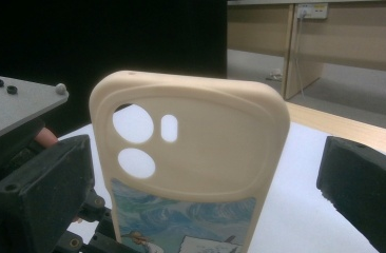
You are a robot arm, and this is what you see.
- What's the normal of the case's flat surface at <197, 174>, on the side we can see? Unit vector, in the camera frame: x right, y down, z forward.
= [-0.14, 0.48, -0.86]
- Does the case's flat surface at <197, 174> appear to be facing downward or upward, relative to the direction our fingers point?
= Down
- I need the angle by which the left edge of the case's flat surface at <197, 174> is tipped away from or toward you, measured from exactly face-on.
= 9 deg away
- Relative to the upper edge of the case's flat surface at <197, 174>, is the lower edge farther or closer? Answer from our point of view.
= Farther
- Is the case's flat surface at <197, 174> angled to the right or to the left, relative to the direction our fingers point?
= Left
